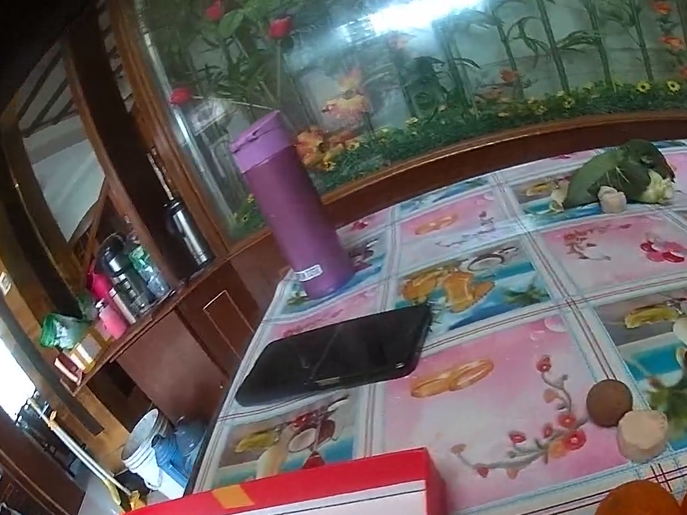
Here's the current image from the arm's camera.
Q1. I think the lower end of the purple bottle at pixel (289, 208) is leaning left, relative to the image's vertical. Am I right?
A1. No.

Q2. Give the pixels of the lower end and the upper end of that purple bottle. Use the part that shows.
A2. (334, 292) and (249, 125)

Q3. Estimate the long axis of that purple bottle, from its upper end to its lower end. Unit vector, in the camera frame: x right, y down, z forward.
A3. x=0.44, y=0.85, z=0.28

